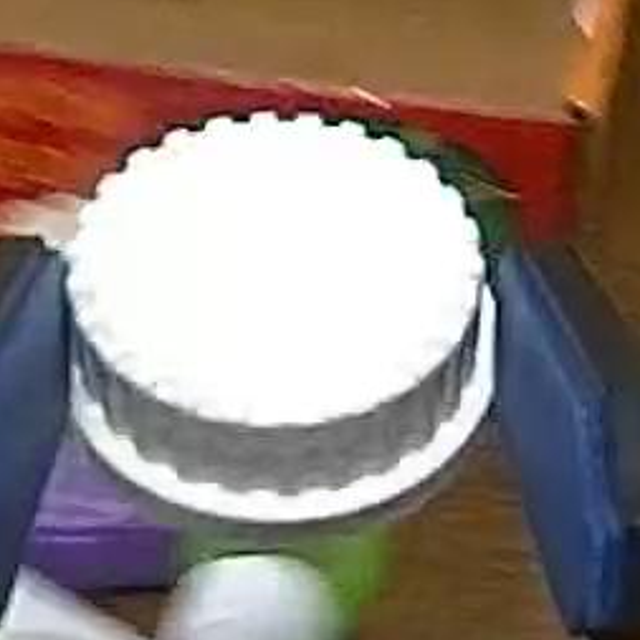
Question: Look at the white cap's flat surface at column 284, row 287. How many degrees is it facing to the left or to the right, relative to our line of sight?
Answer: left by 3°

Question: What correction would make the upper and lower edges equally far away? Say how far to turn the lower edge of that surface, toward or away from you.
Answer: turn it away from me by 43°

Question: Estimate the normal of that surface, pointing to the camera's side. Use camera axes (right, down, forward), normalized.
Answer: (-0.02, -0.67, -0.74)

